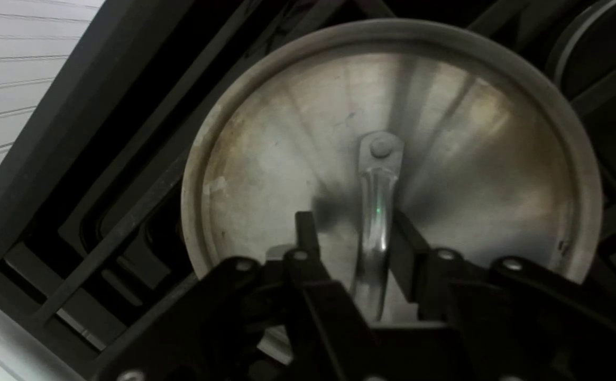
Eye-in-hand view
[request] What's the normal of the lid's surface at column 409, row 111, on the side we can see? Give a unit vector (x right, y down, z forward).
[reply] (-0.09, 0.28, -0.96)
